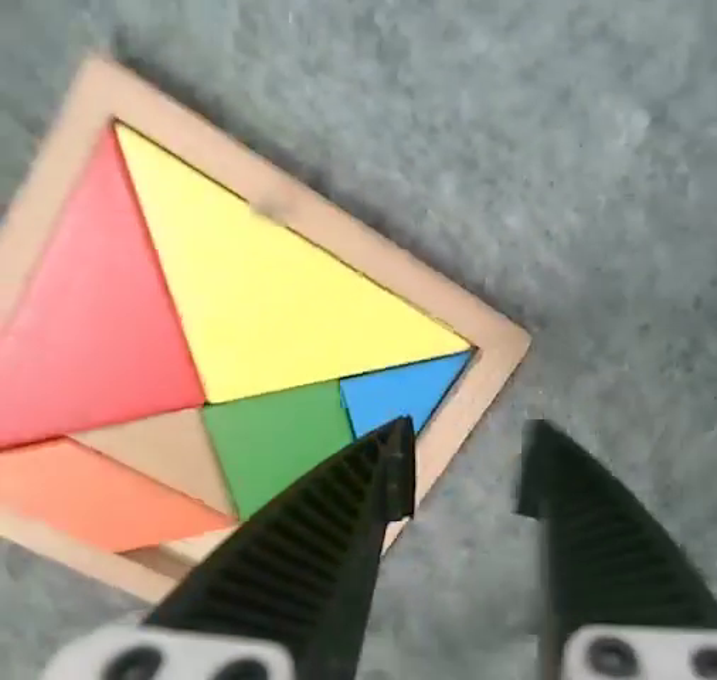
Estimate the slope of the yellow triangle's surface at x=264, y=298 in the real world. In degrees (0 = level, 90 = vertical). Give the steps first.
Normal (right, down, forward): x=-0.03, y=0.28, z=-0.96
Up: x=-0.04, y=0.29, z=-0.96
Result: 1 degree
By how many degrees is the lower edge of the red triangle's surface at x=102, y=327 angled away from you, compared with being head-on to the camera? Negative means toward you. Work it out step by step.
Normal (right, down, forward): x=-0.06, y=0.28, z=-0.96
Result: 16
